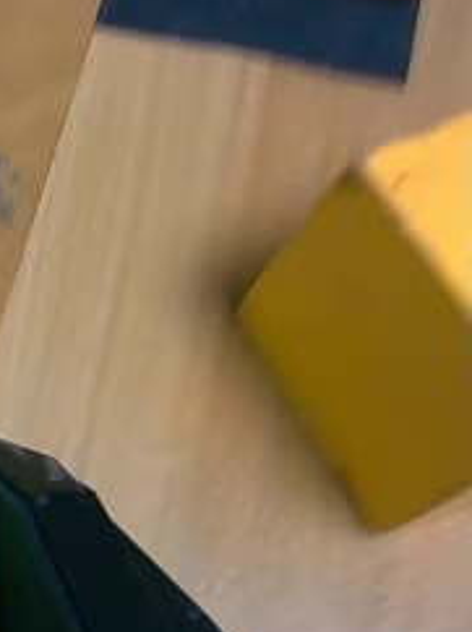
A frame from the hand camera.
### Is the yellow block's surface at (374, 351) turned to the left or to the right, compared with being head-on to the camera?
left

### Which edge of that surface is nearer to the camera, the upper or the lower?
upper

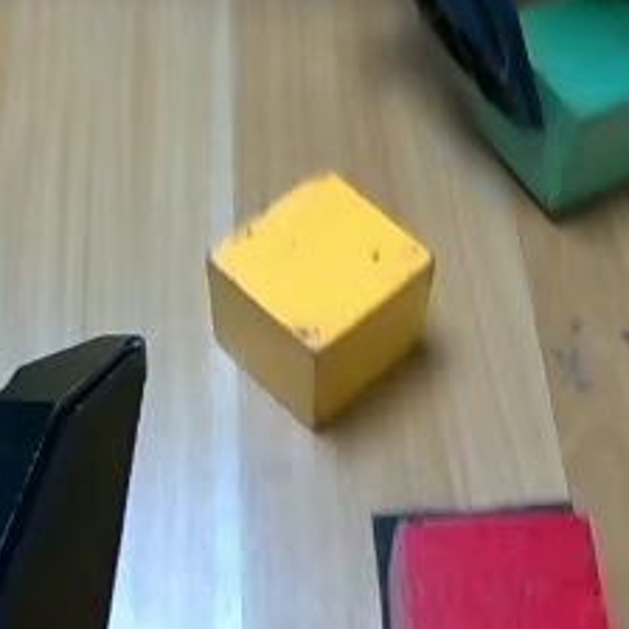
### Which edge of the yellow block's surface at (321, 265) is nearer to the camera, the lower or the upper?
lower

